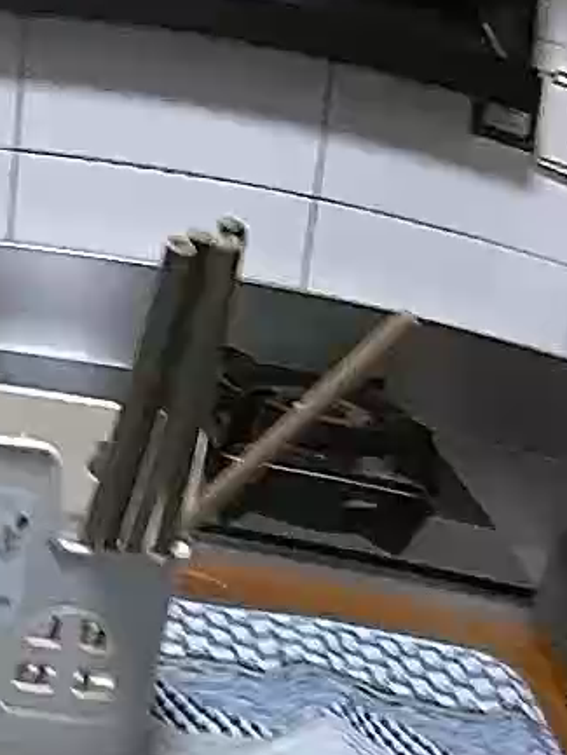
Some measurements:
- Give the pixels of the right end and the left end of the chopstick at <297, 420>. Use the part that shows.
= <411, 312> and <182, 527>
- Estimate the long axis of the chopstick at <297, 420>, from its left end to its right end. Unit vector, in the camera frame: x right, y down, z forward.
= (0.67, -0.64, -0.38)
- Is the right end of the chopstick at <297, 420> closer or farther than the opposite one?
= closer
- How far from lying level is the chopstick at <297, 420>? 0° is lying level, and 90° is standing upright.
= 56°
